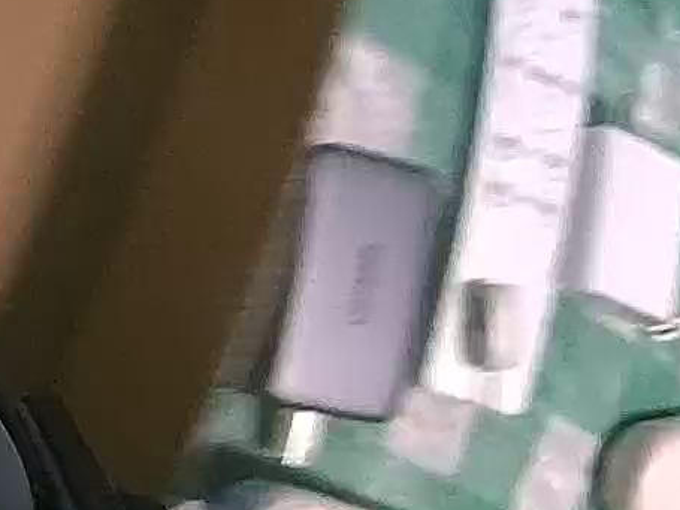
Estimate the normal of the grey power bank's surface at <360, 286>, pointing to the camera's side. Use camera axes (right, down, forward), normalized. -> x=0.44, y=0.00, z=-0.90
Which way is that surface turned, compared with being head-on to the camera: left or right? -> Right
